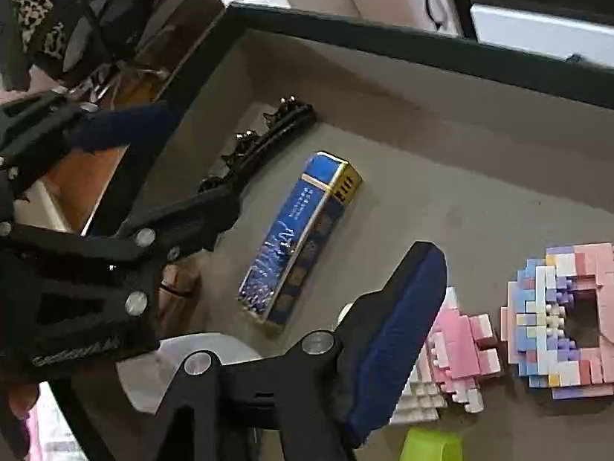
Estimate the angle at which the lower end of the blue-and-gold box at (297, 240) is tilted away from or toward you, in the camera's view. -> 2° toward
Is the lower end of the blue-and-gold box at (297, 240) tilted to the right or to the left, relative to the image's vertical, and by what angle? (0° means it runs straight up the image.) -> 28° left
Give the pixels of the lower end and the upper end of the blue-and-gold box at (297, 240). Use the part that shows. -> (255, 323) and (344, 159)
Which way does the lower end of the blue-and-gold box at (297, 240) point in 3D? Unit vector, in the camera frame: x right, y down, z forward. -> (-0.52, 0.85, -0.07)
